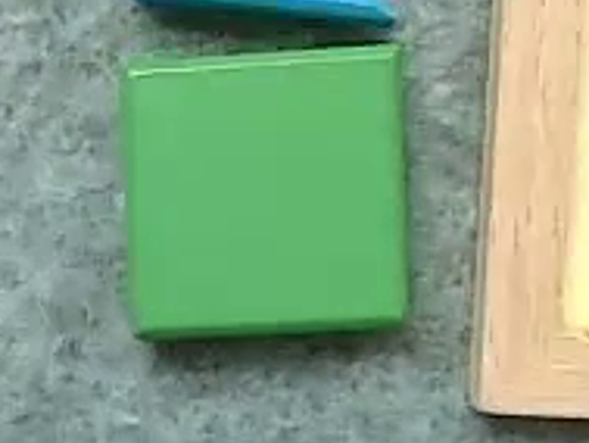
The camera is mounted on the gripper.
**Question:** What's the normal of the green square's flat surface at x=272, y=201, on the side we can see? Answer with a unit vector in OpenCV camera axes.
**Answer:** x=0.02, y=-0.01, z=-1.00

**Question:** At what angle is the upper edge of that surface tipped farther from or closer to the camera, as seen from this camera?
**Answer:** farther from the camera by 1 degree

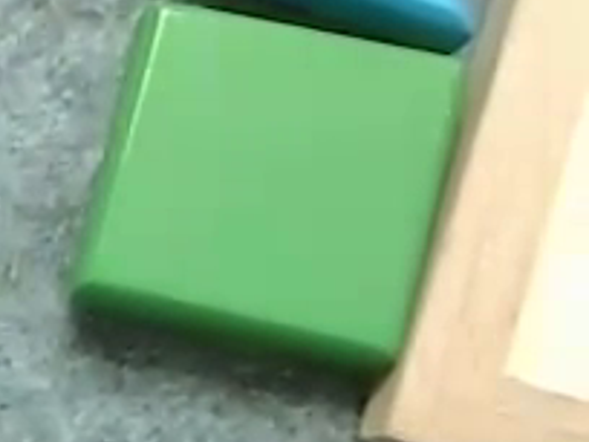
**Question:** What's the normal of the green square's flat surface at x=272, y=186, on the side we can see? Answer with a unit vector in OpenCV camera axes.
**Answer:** x=0.29, y=-0.24, z=-0.93

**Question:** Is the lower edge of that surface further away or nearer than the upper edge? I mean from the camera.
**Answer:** nearer

